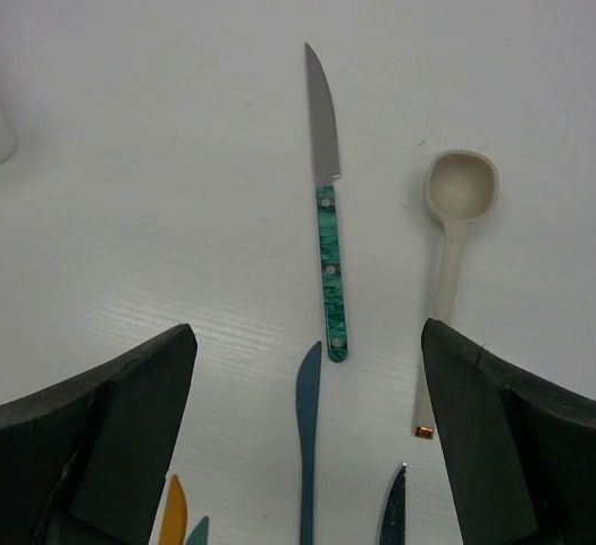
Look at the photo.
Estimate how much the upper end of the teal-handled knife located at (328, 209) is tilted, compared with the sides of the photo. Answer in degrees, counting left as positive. 3
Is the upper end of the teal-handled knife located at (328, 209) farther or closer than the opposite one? Farther.
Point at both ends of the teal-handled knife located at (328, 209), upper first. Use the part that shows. (317, 43) and (337, 361)
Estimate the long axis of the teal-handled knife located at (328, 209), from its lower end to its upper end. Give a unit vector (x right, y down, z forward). (-0.03, -0.95, 0.31)
